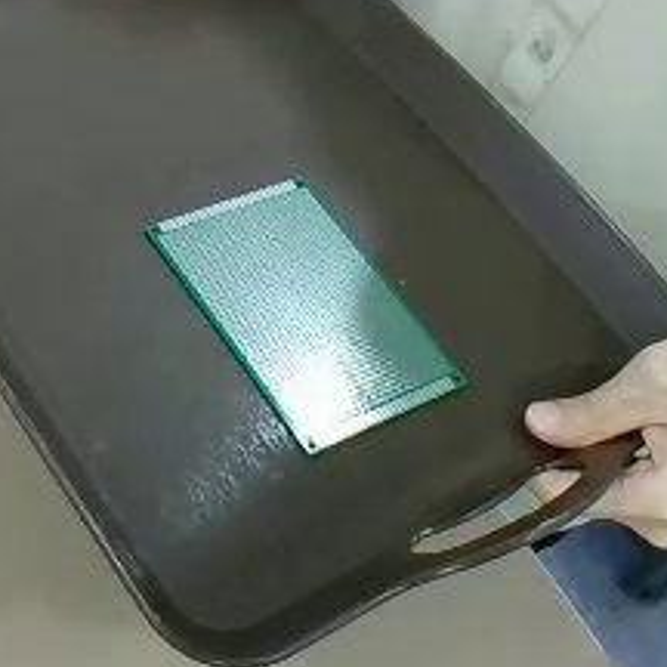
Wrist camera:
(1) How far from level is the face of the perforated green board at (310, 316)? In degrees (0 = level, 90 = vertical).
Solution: 3°
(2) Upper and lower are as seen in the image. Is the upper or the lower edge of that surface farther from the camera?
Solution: upper
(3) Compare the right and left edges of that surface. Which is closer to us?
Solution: left
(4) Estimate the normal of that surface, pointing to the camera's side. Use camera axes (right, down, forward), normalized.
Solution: x=0.25, y=-0.58, z=-0.77
